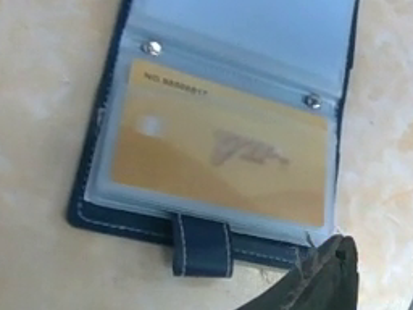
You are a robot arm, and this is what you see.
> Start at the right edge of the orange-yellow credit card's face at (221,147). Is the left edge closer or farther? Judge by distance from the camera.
Closer.
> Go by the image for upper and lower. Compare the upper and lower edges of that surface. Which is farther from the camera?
Upper.
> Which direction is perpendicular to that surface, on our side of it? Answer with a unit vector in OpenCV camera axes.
x=0.35, y=-0.38, z=-0.86
